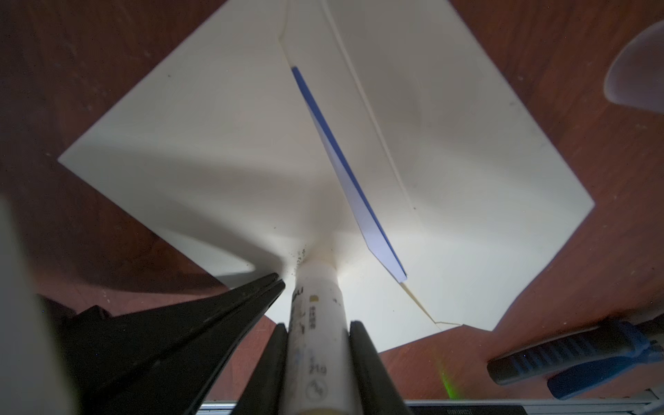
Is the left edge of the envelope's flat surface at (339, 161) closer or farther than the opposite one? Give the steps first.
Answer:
Normal (right, down, forward): [0.10, 0.58, -0.81]
Result: Closer.
